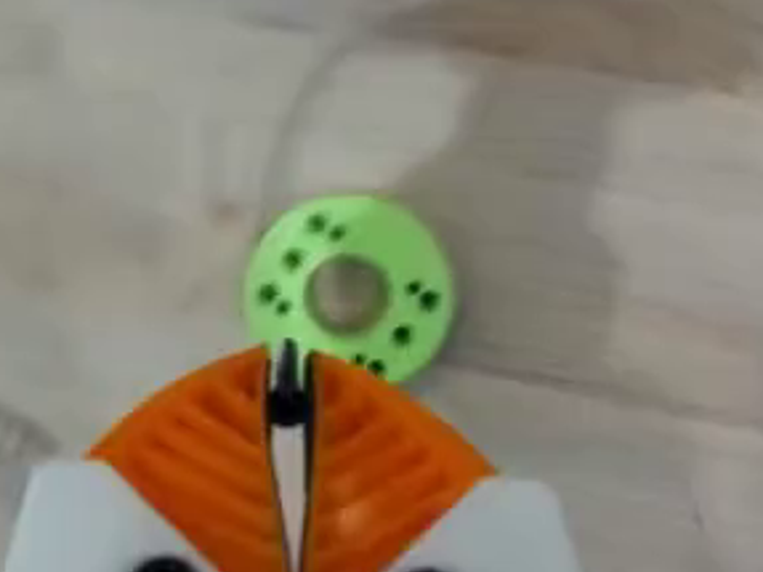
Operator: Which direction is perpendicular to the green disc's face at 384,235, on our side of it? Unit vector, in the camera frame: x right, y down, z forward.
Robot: x=0.02, y=0.15, z=-0.99
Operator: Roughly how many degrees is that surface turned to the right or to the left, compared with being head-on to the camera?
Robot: 1 deg right
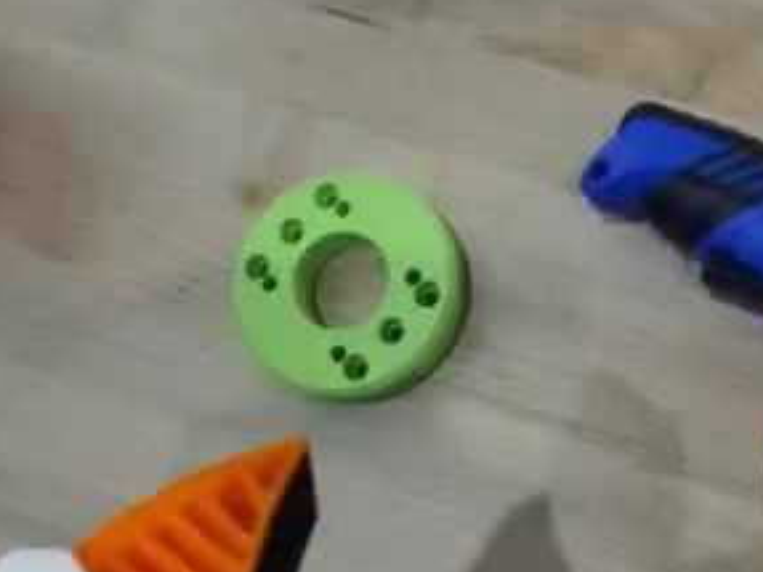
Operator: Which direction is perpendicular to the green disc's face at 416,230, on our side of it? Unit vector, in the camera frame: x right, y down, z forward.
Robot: x=-0.28, y=-0.26, z=-0.92
